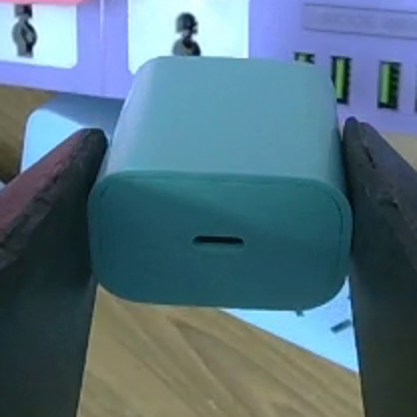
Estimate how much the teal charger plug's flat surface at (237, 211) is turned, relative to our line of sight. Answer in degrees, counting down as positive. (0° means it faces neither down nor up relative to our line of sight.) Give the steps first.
Normal (right, down, forward): [-0.07, 0.53, -0.84]
Result: 32

